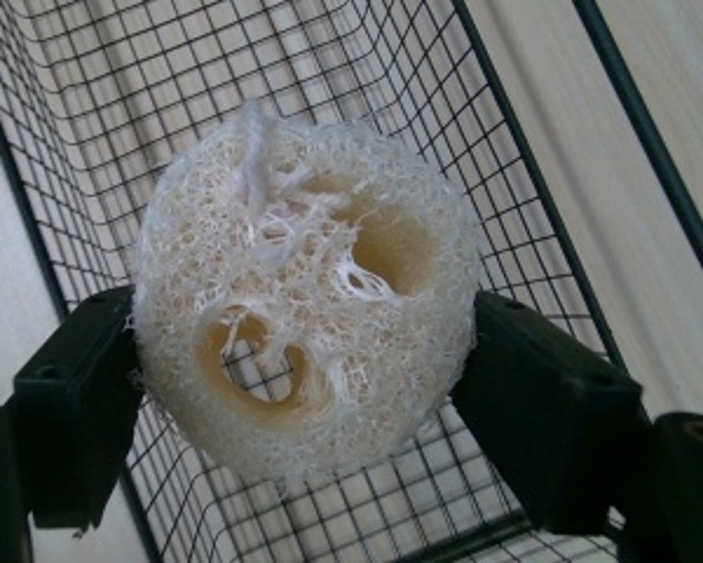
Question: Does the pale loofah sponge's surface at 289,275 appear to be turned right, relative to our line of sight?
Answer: Yes

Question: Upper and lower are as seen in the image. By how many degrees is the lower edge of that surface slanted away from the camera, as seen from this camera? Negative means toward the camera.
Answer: 6

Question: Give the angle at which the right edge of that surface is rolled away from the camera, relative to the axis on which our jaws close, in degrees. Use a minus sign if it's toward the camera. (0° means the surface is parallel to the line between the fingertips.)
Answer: 4

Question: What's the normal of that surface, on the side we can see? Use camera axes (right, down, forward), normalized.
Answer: x=0.27, y=0.11, z=-0.96

